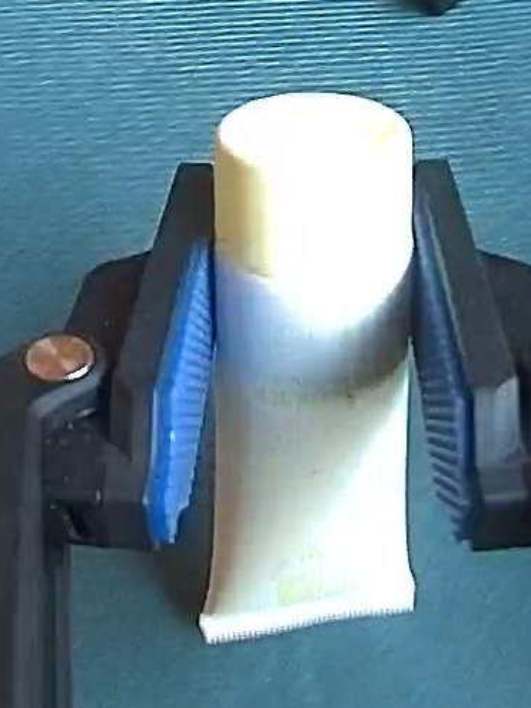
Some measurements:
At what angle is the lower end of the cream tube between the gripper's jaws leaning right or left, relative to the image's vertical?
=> 1 deg left
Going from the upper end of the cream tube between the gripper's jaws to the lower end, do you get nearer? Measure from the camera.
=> no
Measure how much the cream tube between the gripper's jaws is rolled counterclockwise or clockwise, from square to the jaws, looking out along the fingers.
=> 0 deg
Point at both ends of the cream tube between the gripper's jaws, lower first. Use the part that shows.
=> (306, 647) and (314, 93)
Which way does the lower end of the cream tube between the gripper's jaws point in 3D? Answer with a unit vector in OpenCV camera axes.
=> [0.01, 0.80, 0.60]
